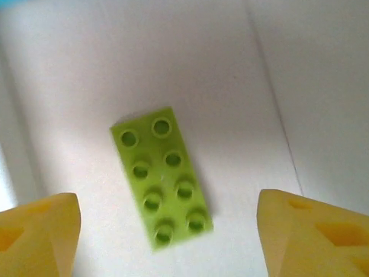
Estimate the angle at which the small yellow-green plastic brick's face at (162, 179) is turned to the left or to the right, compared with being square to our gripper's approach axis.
right by 7 degrees
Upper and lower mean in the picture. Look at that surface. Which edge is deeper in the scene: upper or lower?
lower
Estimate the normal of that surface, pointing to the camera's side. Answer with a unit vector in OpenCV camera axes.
(0.17, 0.12, -0.98)
